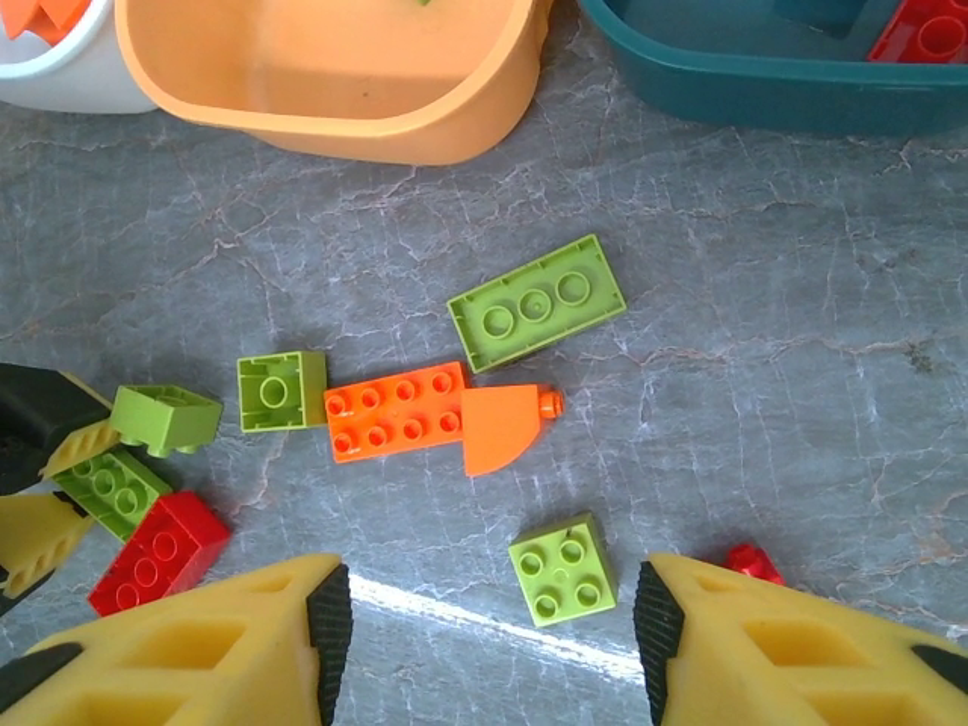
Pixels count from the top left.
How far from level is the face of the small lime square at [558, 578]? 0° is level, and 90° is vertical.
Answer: 1°.
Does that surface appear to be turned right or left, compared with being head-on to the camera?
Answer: Left.
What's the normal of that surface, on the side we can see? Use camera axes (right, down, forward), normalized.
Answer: (-0.27, -0.04, -0.96)
